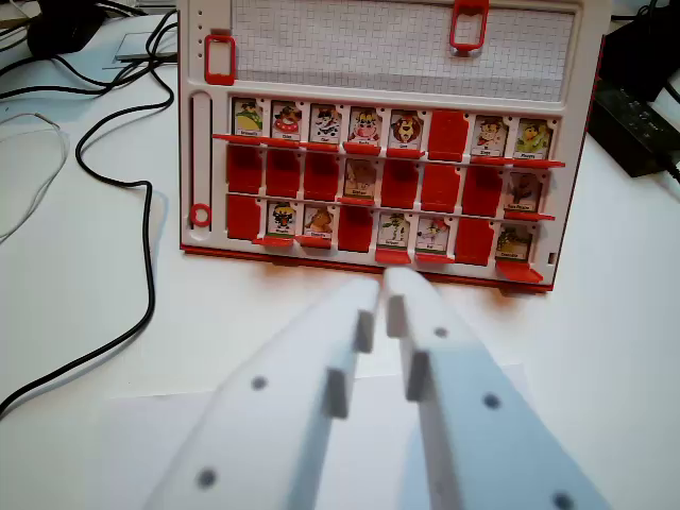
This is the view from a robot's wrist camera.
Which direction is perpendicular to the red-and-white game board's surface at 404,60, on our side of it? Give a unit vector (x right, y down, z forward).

x=-0.12, y=0.24, z=-0.96

